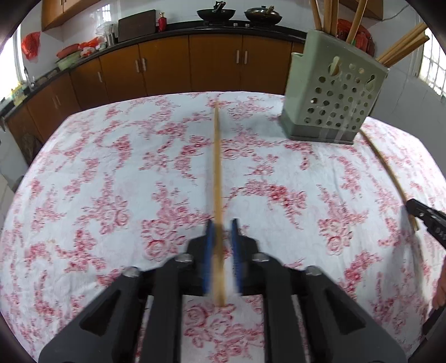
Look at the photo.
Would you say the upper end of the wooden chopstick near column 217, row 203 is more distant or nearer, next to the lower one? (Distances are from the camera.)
More distant
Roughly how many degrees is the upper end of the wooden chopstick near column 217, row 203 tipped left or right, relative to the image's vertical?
1° left
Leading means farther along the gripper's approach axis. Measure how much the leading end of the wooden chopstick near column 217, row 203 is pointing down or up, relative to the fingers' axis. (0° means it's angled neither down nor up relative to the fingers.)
36° up
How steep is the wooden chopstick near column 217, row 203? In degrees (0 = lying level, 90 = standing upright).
0°
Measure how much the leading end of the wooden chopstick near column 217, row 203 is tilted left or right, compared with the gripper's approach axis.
2° left
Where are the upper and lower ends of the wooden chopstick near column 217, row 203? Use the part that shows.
column 216, row 100 and column 219, row 306
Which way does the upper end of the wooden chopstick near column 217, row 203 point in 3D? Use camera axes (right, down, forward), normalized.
[-0.03, -0.78, 0.63]
